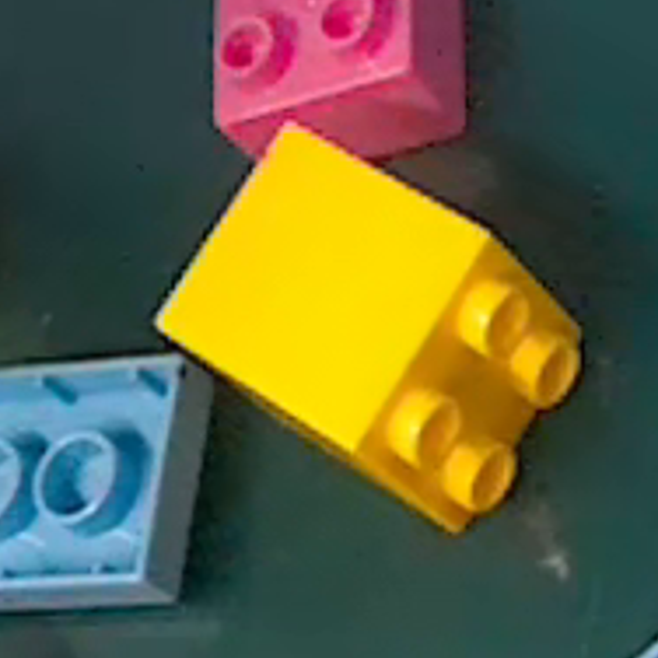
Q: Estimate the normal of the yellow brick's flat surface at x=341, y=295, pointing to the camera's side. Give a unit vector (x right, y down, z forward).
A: x=-0.50, y=-0.40, z=-0.77
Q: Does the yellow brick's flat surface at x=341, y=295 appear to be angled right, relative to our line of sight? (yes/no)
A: no
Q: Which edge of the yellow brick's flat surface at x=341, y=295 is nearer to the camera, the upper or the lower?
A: lower
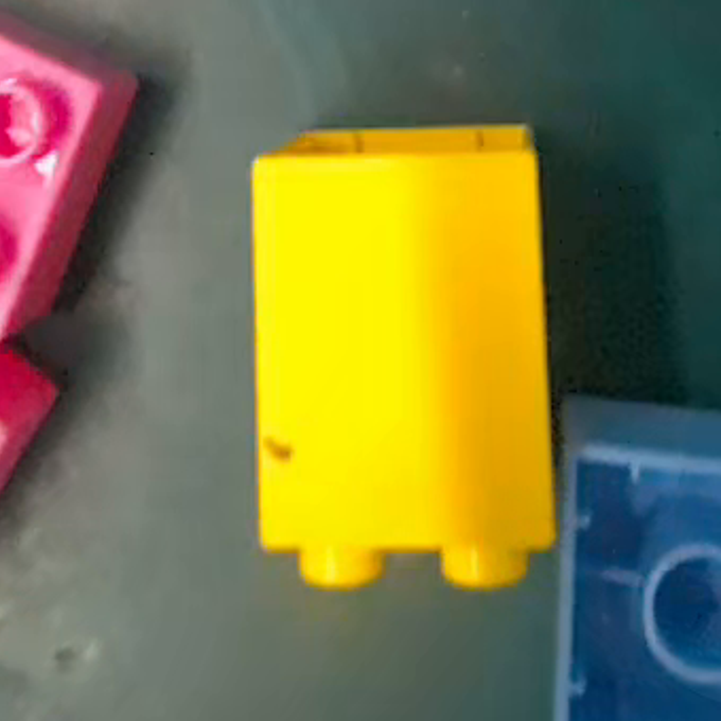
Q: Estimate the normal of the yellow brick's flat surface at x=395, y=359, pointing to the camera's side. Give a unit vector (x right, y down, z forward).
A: x=-0.13, y=0.23, z=-0.96
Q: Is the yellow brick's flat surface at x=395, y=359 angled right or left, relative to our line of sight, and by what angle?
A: 6° left
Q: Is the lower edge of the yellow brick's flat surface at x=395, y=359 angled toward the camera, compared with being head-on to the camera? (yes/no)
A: no
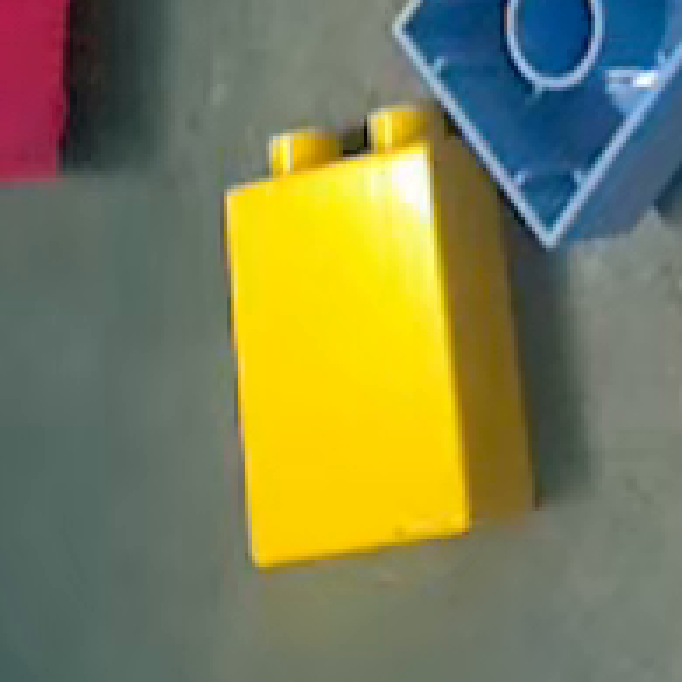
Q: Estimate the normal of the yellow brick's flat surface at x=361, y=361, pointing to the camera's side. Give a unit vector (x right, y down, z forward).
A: x=-0.57, y=0.09, z=-0.82
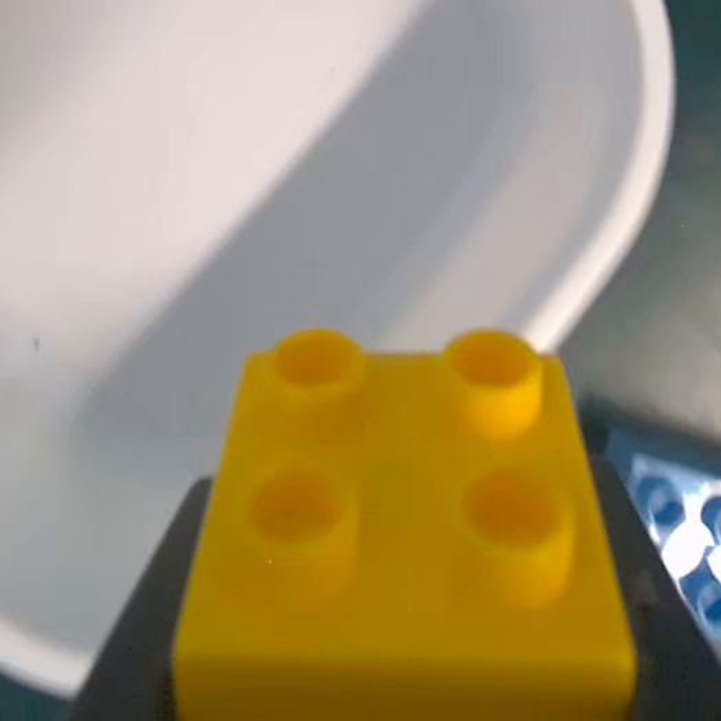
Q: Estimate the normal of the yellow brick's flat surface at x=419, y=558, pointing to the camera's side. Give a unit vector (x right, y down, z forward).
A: x=-0.01, y=-0.74, z=-0.67
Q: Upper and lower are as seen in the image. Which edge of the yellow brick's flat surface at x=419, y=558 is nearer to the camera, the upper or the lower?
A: lower
